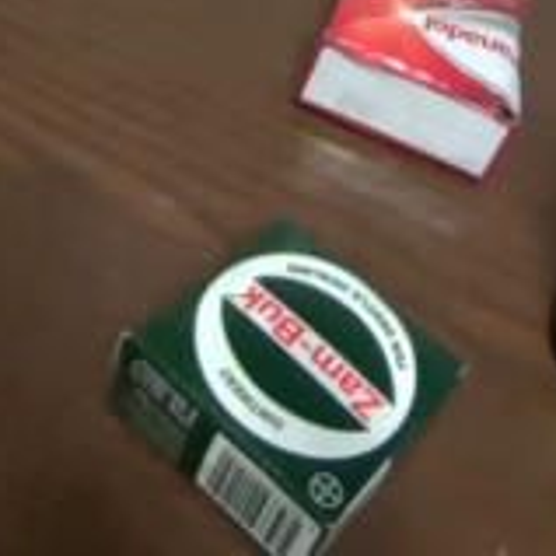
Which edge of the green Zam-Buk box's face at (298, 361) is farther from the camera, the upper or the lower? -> upper
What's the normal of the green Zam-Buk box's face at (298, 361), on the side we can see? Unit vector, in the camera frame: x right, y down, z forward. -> [0.28, -0.61, -0.74]
